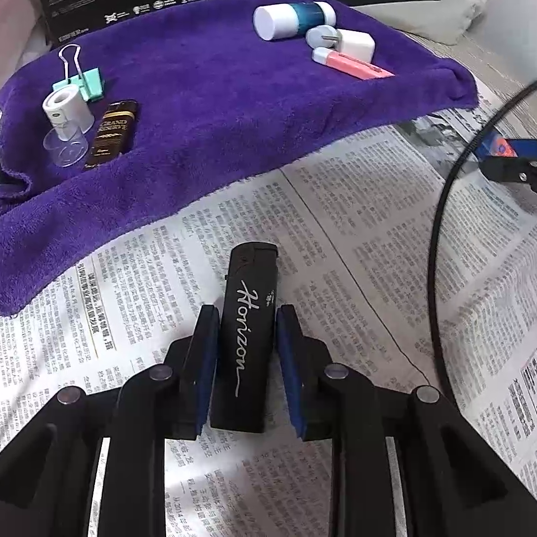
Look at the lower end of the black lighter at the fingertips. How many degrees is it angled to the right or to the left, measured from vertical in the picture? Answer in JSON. {"direction": "left", "degrees": 7}
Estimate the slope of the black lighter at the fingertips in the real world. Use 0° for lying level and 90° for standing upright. 2°
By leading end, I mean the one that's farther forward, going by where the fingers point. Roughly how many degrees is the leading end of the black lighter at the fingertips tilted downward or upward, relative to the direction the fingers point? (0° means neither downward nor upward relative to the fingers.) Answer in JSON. {"direction": "up", "degrees": 46}
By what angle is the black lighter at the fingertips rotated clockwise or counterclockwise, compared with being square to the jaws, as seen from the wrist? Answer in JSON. {"direction": "CW", "degrees": 9}
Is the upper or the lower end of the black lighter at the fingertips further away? Upper
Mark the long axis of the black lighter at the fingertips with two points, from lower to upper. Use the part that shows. column 234, row 430 and column 258, row 241
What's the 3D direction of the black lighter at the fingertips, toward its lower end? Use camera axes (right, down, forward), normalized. [-0.09, 0.91, -0.40]
